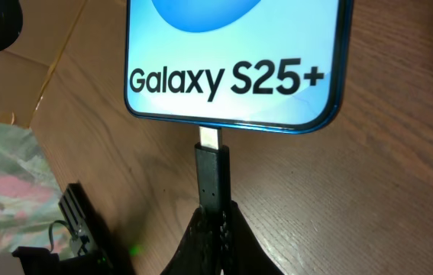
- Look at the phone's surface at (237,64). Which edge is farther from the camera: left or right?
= The left edge.
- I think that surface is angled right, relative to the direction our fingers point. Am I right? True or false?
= False.
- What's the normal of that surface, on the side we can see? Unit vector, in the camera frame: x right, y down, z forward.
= x=-0.46, y=0.02, z=-0.89
